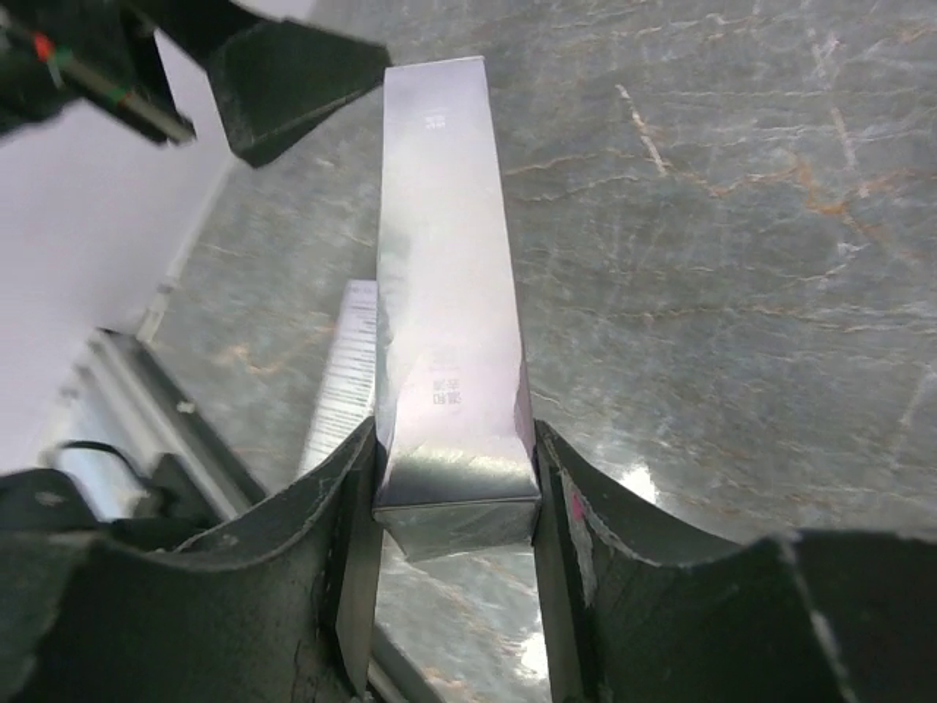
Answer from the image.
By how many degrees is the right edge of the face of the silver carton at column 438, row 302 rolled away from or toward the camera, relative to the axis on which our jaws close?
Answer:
toward by 6 degrees
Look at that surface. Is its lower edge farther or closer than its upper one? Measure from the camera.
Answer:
closer
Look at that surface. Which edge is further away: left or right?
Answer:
left
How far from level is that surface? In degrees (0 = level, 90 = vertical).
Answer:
31 degrees
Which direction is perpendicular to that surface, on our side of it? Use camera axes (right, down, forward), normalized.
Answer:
[-0.10, -0.55, -0.83]
